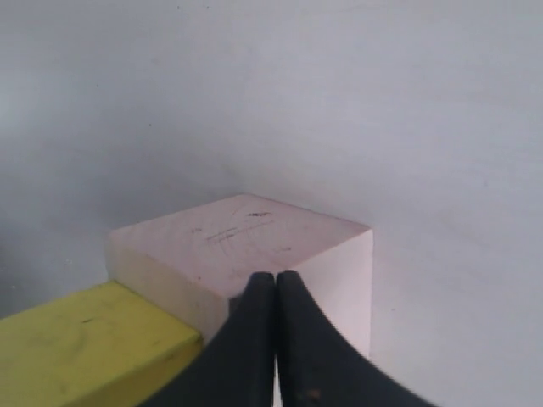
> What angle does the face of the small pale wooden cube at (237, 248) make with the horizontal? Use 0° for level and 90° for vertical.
89 degrees
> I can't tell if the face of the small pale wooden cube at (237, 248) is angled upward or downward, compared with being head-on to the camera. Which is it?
Upward
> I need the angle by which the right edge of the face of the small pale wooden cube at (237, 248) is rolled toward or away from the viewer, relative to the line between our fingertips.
2 degrees toward the viewer
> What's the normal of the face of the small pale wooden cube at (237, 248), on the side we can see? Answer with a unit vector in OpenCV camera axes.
x=0.00, y=-0.95, z=-0.32
